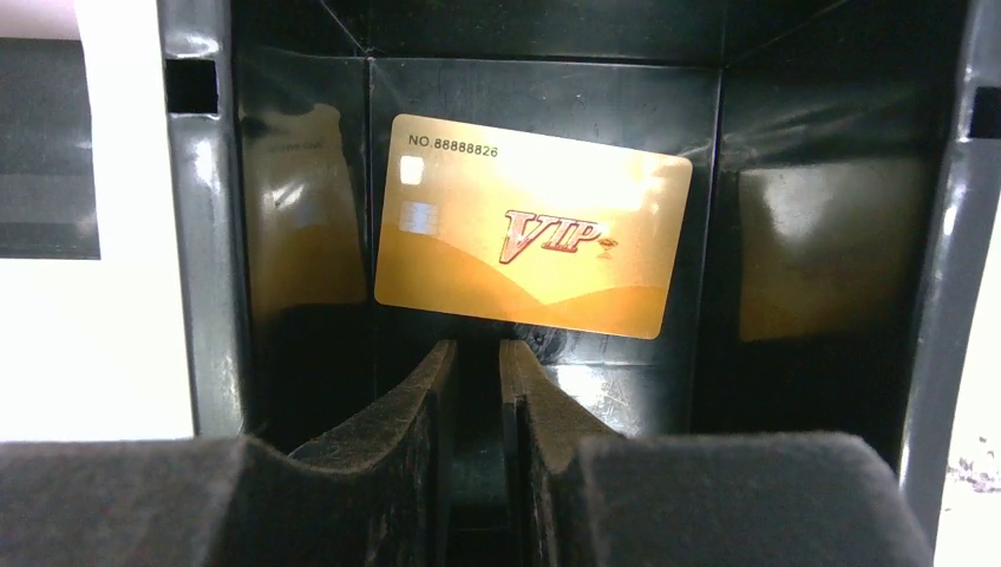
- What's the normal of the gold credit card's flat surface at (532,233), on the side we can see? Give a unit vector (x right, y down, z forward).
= (0.00, 0.16, -0.99)
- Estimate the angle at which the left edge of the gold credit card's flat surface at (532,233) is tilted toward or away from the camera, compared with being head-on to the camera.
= 4° toward the camera.
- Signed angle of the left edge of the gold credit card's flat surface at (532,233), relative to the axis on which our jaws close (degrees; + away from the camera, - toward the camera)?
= 0
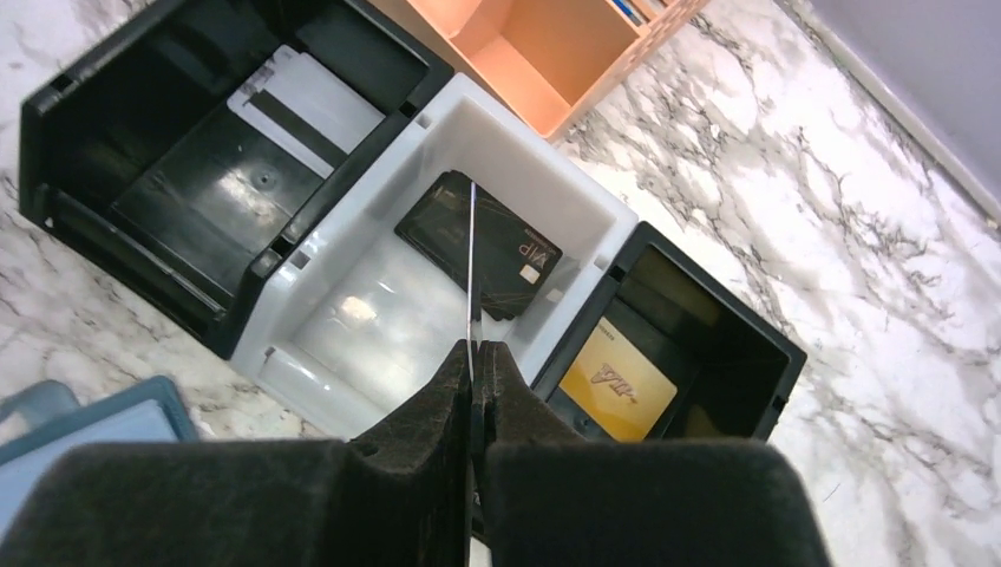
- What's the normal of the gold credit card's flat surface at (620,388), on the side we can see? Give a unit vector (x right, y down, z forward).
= (0.22, -0.20, -0.96)
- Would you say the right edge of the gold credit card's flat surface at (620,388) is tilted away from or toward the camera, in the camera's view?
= Away from the camera.
